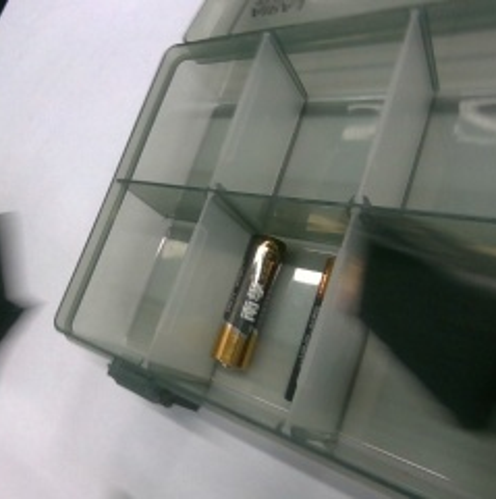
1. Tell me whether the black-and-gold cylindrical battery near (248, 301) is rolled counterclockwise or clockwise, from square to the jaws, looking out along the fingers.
CW
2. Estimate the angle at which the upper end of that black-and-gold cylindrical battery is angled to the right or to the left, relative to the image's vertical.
18° right
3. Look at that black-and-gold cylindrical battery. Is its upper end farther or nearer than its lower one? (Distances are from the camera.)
Farther
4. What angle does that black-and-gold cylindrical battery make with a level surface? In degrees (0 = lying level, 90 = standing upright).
1°
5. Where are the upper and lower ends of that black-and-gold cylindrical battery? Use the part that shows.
(269, 236) and (227, 366)
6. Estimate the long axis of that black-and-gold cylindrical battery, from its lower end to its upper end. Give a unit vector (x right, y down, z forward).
x=0.30, y=-0.92, z=0.26
